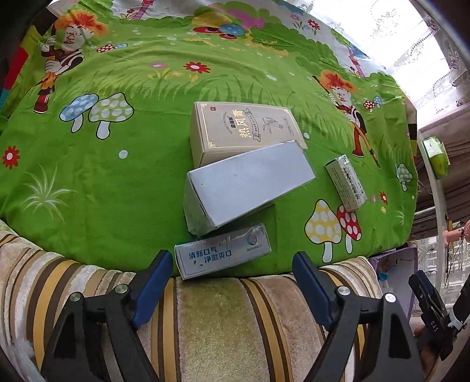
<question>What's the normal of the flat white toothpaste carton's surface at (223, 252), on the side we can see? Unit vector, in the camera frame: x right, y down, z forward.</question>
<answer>[0.33, -0.32, -0.89]</answer>
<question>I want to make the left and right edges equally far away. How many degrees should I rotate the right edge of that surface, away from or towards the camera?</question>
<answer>Turn it towards the camera by 16 degrees.</answer>
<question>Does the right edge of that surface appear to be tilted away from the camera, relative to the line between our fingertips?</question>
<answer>Yes.</answer>
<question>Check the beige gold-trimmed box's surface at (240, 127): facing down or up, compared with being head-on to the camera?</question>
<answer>Up.</answer>
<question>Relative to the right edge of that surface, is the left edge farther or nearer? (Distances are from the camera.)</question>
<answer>Nearer.</answer>
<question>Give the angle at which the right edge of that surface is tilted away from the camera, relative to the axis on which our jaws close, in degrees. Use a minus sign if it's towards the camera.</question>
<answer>16</answer>
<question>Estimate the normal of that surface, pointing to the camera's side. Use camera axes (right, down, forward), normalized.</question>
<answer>[0.30, -0.32, -0.90]</answer>
